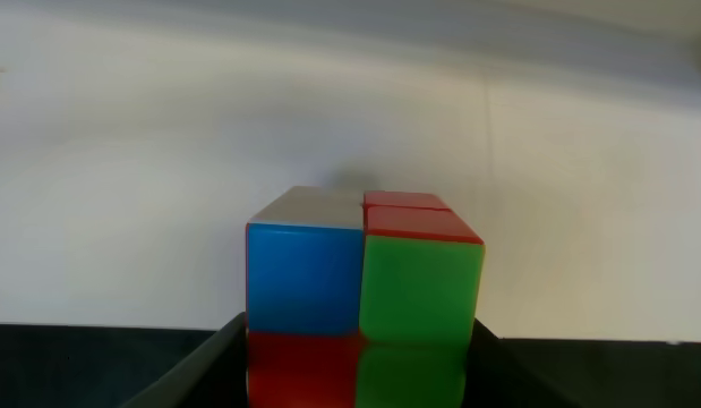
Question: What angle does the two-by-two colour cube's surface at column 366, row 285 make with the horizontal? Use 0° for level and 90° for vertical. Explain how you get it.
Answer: Normal (right, down, forward): [-0.05, 0.16, -0.99]
Up: [0.18, -0.28, -0.94]
Result: 29 deg.

